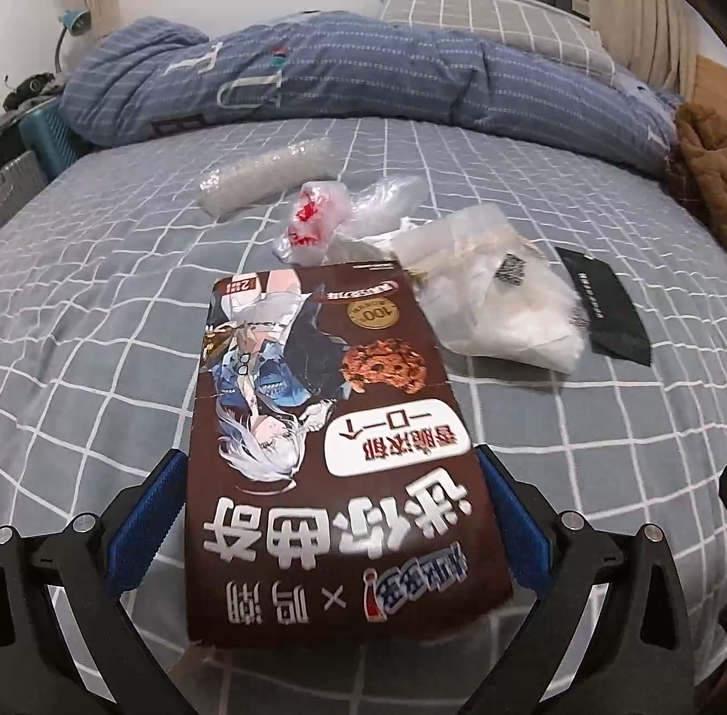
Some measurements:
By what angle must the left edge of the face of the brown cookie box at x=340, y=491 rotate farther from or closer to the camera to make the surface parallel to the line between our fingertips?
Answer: Turn it closer to the camera by 5°
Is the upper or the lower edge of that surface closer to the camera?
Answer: The lower edge
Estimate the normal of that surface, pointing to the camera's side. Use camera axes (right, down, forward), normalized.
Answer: (0.02, -0.64, -0.77)
